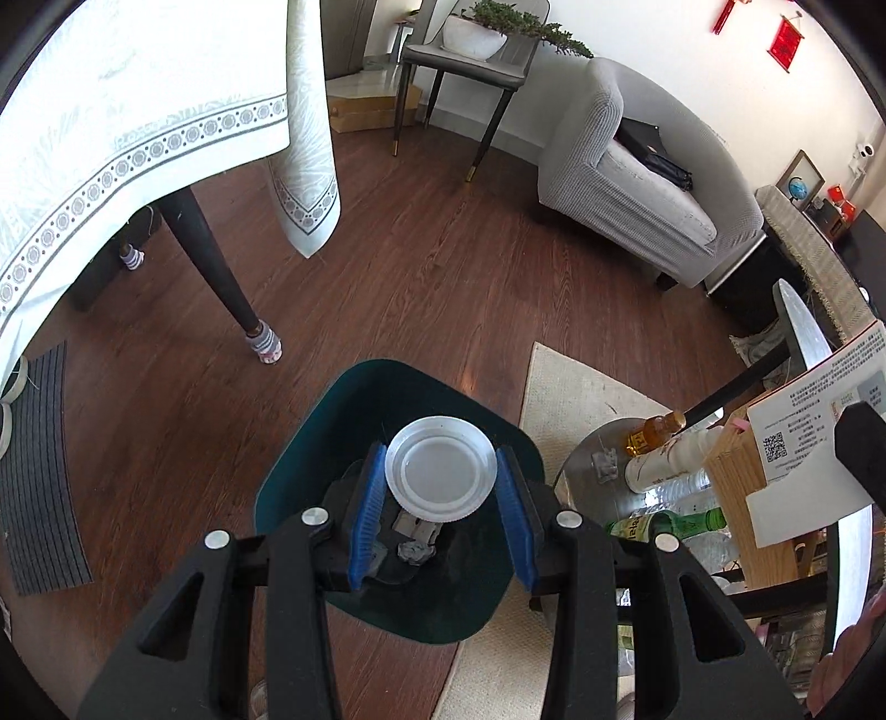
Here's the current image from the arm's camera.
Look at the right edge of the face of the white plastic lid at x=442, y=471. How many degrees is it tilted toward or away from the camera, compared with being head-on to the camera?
Away from the camera by 4°
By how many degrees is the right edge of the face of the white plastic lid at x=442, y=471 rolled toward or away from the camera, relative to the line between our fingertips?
Away from the camera by 3°
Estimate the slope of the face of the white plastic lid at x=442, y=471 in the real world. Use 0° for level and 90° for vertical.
15°
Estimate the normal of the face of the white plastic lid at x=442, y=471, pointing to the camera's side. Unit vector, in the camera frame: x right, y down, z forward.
[0.07, -0.35, -0.94]
